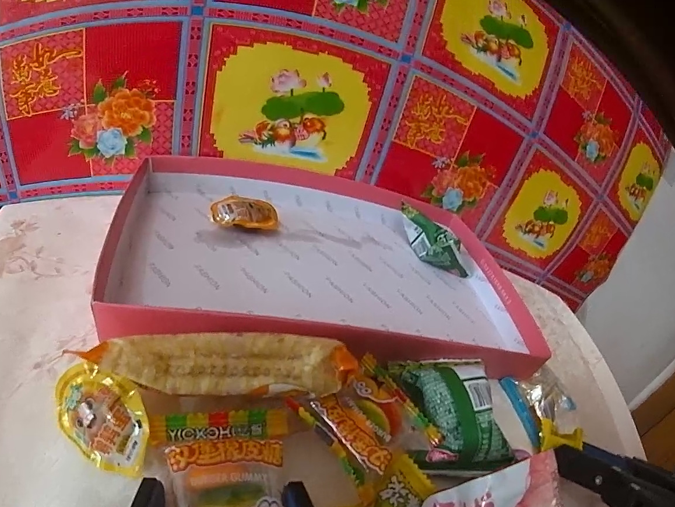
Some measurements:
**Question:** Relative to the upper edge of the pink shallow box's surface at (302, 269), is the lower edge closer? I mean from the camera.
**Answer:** yes

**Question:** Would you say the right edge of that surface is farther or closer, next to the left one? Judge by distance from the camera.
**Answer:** farther

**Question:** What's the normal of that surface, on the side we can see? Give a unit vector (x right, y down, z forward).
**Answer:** [0.34, -0.79, -0.51]

